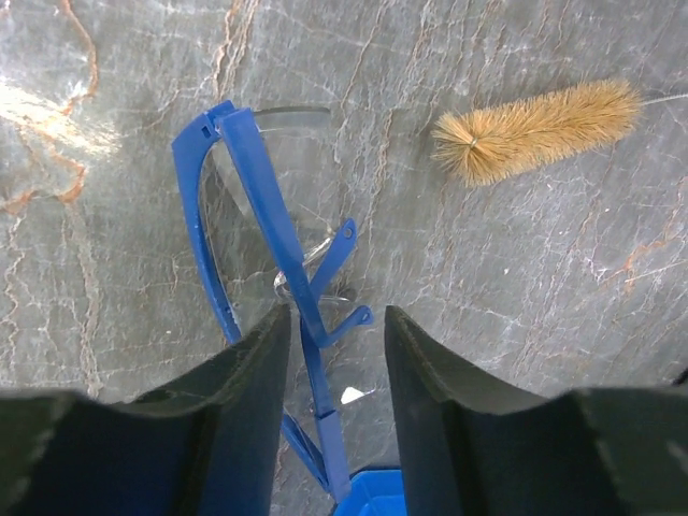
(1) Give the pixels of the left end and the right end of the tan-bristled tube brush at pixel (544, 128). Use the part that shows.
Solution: (436, 163) and (685, 82)
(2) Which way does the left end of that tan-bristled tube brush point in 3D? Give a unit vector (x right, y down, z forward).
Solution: x=-0.89, y=0.34, z=-0.31
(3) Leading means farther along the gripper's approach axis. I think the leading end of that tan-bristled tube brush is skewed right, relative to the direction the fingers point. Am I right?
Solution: yes
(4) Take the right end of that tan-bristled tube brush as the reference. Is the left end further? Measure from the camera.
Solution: no
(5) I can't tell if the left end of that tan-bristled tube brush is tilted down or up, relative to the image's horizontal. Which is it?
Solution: down
